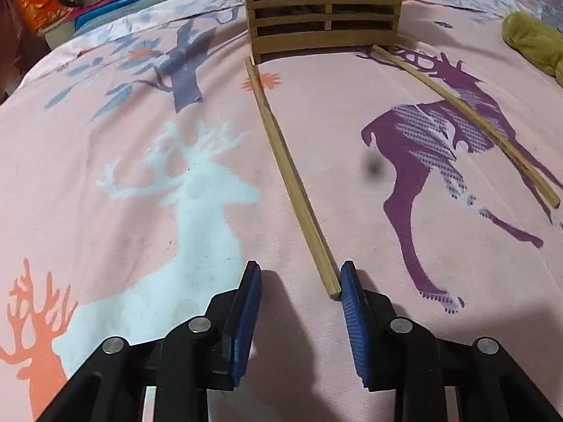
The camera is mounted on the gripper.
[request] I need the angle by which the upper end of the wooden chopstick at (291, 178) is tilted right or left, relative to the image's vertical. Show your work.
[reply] Ends: upper (245, 58); lower (337, 298)
Result: 21° left
